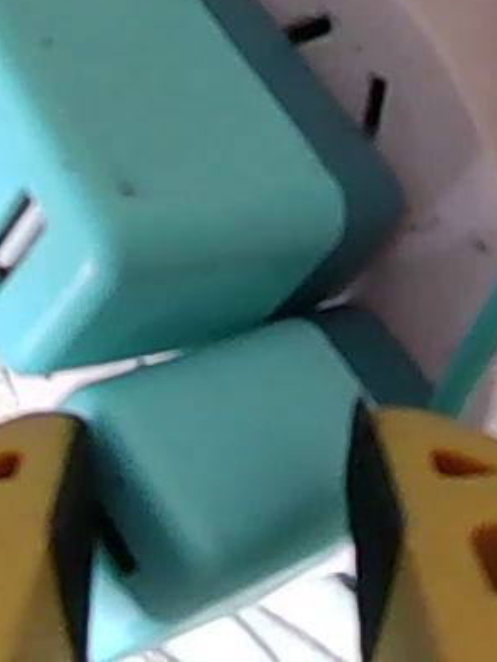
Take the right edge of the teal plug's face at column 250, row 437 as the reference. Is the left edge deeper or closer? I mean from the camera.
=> closer
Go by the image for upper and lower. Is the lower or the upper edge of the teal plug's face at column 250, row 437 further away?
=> the upper edge
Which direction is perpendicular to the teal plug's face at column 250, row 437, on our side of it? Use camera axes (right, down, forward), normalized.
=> [0.46, -0.53, -0.72]
